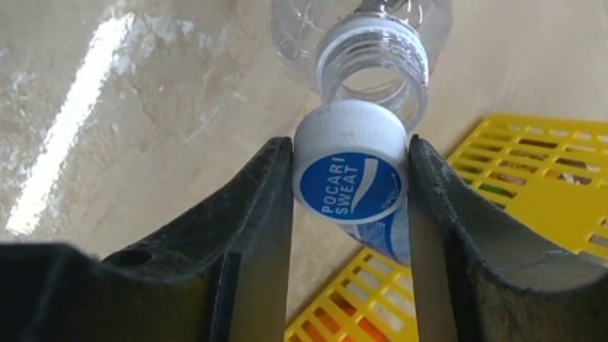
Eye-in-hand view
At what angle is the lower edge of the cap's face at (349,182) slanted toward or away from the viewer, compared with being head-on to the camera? Away from the viewer by 42°.
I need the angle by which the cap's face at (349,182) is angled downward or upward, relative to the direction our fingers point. Upward by 18°.
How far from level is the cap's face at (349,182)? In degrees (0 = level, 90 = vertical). 39°.
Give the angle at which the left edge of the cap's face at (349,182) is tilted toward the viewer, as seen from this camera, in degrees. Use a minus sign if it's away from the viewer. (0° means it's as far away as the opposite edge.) 0
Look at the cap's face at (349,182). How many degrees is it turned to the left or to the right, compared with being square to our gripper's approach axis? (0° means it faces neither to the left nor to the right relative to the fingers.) To the right by 1°.
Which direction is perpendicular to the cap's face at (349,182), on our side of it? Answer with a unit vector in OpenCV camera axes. x=-0.06, y=0.65, z=-0.76
